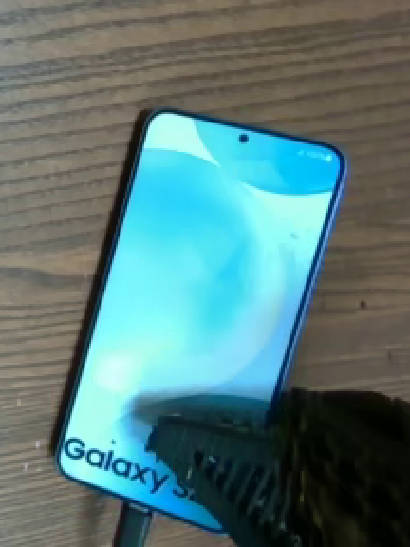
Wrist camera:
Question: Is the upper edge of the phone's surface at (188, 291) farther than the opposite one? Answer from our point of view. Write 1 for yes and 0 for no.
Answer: 0

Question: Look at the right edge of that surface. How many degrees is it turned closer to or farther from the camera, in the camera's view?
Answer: Farther from the camera by 14°.

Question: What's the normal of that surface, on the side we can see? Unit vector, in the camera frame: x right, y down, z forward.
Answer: [0.26, 0.15, -0.95]

